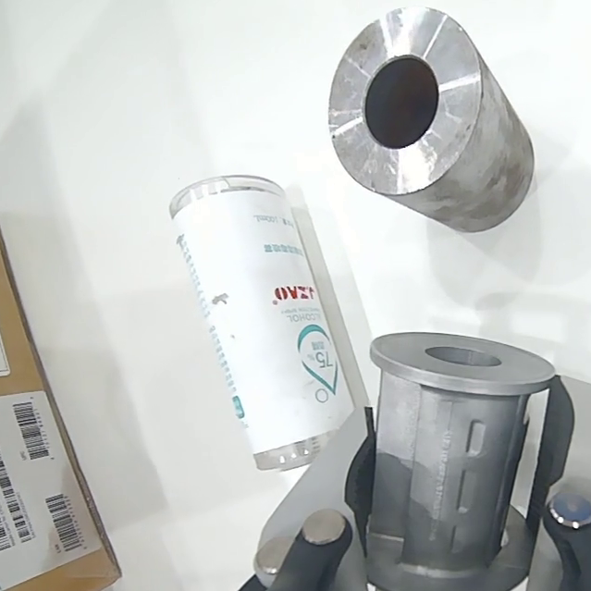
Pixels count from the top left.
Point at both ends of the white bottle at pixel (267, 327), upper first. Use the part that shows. (213, 177) and (316, 459)
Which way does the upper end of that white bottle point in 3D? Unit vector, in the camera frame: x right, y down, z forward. [-0.30, -0.94, 0.17]
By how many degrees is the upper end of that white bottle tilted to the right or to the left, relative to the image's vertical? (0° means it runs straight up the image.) 20 degrees left.
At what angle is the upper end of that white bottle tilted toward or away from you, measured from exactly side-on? 8 degrees away.
